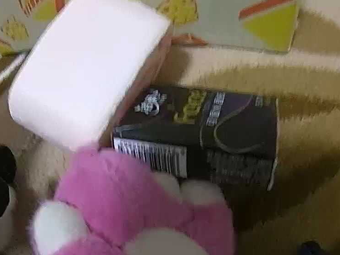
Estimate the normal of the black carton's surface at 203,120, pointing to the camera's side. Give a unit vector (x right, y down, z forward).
(-0.05, -0.72, -0.69)
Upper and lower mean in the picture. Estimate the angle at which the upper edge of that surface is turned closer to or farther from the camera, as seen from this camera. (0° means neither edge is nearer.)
Farther from the camera by 48 degrees
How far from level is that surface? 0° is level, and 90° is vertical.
19 degrees
